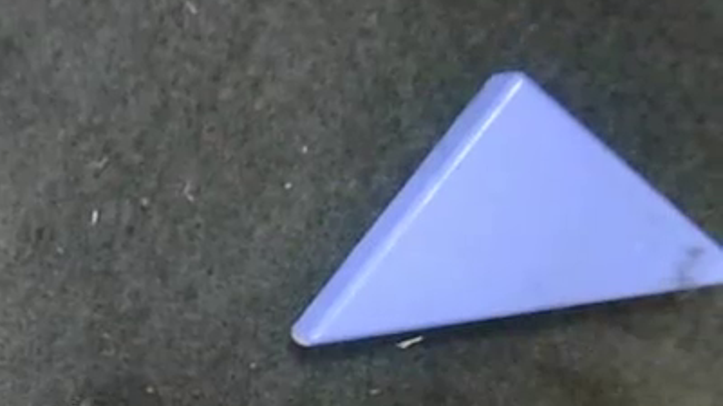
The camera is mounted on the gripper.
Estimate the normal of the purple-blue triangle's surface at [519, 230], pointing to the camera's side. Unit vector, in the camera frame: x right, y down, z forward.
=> x=0.35, y=0.09, z=-0.93
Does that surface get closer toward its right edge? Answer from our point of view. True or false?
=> False
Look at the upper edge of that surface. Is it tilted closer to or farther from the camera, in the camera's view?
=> Closer to the camera
